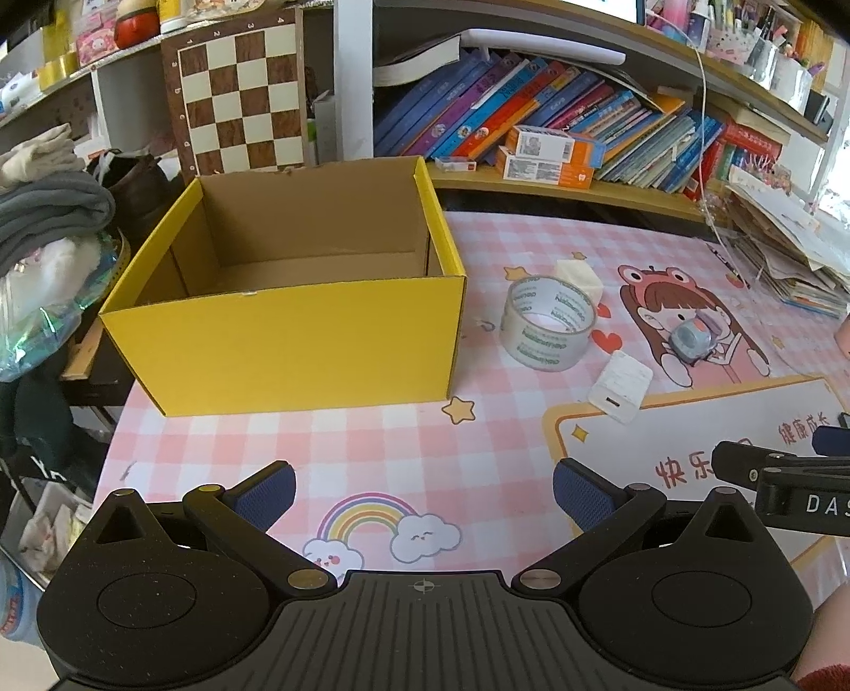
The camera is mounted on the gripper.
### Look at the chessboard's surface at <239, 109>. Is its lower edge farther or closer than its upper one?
Farther

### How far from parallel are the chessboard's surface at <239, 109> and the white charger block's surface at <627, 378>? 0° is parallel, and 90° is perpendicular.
88 deg

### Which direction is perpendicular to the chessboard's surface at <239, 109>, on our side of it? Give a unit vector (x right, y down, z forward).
x=0.12, y=0.71, z=-0.70

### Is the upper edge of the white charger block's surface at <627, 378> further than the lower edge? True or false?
True

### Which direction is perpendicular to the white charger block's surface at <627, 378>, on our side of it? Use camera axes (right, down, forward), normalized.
x=0.05, y=-0.68, z=-0.73

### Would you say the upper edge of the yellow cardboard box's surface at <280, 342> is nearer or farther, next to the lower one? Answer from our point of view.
Nearer

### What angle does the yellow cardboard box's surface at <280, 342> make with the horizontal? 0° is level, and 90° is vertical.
90 deg

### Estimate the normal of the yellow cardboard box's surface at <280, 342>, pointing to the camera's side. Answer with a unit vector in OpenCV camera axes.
x=0.13, y=0.71, z=-0.69

